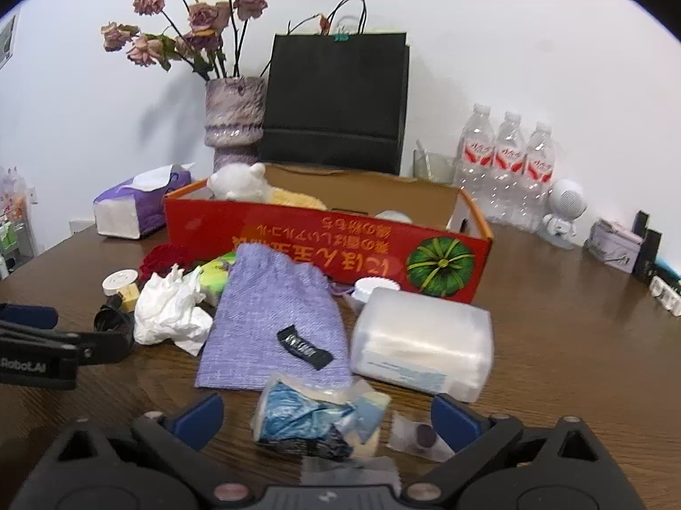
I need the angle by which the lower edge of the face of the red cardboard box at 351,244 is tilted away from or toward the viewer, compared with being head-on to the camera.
24° away from the viewer.

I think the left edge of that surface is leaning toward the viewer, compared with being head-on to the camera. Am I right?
Nope.

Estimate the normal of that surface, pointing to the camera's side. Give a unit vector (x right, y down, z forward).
x=-0.23, y=0.43, z=-0.88

